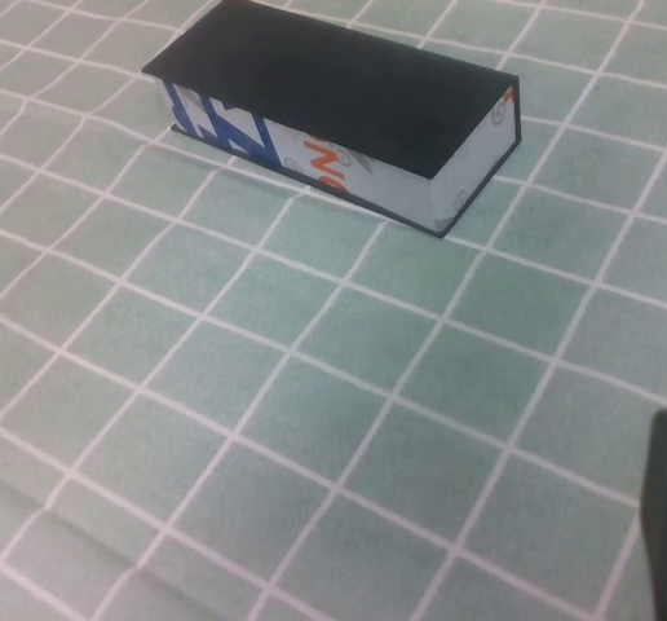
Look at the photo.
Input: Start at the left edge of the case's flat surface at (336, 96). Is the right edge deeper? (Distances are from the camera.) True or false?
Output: False
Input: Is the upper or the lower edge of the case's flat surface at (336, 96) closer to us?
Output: Lower
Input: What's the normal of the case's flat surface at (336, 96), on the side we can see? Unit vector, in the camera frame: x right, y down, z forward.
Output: (-0.23, -0.57, -0.79)
